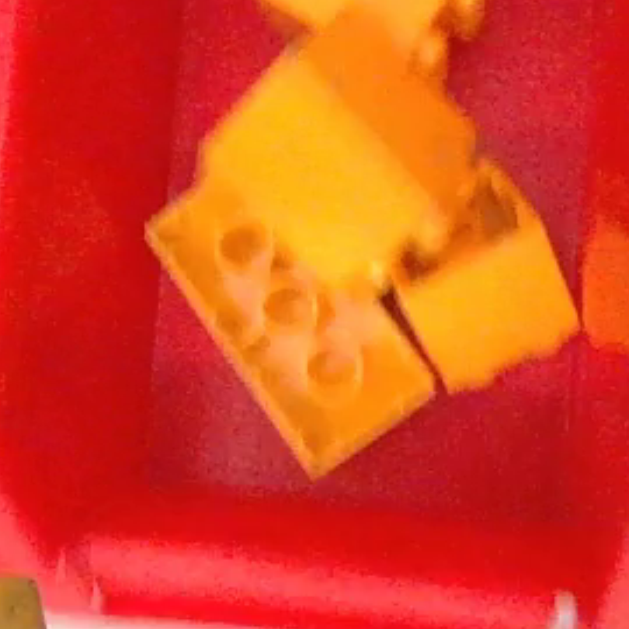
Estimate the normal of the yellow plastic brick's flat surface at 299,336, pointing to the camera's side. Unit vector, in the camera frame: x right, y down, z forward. x=-0.11, y=-0.04, z=-0.99
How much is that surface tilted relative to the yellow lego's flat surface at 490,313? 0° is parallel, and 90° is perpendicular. 35°.
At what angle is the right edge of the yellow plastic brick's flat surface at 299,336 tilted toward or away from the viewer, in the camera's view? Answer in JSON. {"direction": "toward", "degrees": 7}
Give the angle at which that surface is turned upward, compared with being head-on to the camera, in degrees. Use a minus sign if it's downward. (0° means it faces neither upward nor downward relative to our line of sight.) 1
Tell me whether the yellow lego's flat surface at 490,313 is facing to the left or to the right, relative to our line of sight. Right.
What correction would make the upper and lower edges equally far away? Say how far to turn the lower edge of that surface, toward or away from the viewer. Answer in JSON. {"turn": "toward", "degrees": 30}
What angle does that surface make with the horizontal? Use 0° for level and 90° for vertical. 35°.
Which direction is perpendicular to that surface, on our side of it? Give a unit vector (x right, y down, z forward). x=0.17, y=0.48, z=-0.86
